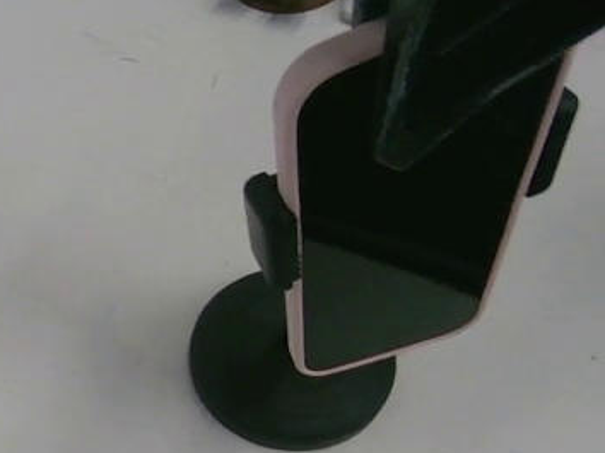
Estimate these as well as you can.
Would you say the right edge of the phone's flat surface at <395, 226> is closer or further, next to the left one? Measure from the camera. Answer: Further.
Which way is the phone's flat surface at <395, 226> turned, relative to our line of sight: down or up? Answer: Down.
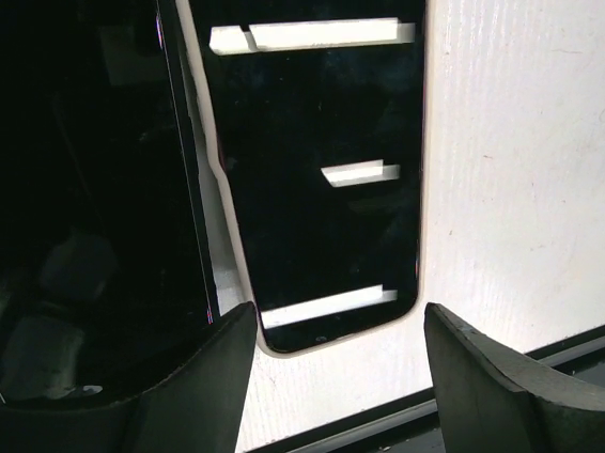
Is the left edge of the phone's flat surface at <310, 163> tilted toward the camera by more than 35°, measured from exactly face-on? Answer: No.
